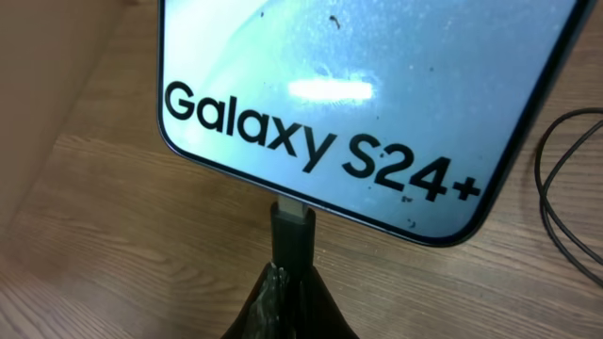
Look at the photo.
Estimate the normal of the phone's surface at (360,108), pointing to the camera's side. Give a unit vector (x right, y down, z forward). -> (-0.33, 0.35, -0.88)
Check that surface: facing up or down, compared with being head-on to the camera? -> Down
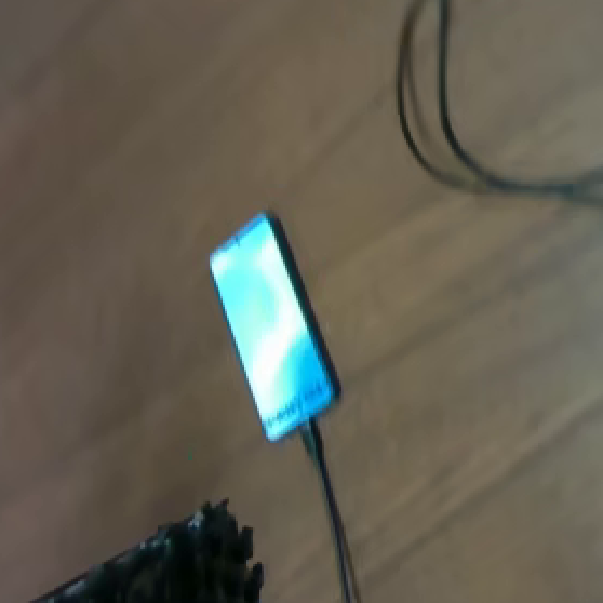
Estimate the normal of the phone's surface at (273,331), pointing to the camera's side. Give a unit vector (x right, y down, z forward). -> (-0.74, -0.04, -0.67)
